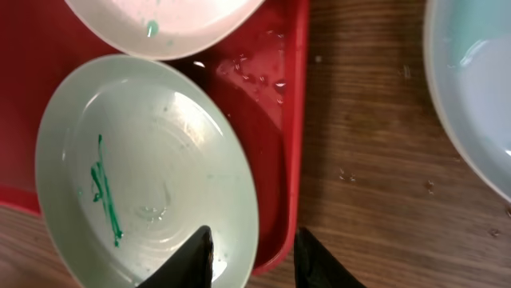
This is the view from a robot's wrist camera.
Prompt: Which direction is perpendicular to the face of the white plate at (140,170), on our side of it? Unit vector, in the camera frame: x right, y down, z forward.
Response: [-0.32, 0.23, -0.92]

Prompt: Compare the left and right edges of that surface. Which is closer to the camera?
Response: The right edge.

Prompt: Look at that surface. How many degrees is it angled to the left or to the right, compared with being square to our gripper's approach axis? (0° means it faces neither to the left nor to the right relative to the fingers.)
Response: 19° to the left.

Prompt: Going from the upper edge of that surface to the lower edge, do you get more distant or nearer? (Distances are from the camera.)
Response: More distant.

